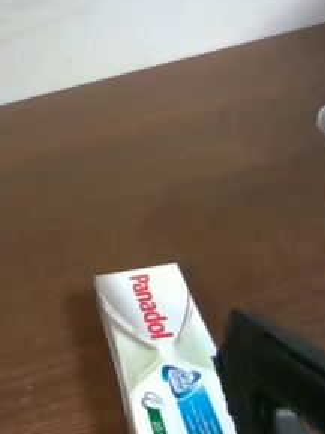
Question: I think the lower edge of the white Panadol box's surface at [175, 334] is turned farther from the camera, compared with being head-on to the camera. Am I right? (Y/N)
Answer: N

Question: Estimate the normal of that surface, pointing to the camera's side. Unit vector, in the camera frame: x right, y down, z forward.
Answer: x=-0.02, y=-0.78, z=-0.62

